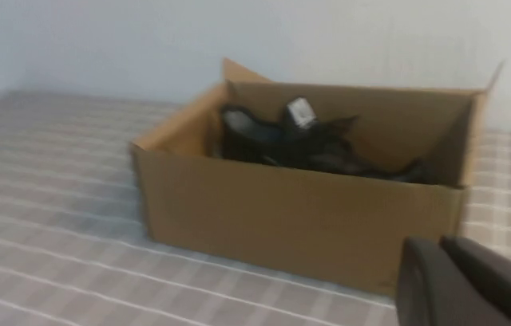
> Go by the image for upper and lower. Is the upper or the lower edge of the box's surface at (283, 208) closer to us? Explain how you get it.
Normal (right, down, forward): (-0.40, 0.46, -0.79)
Result: the upper edge
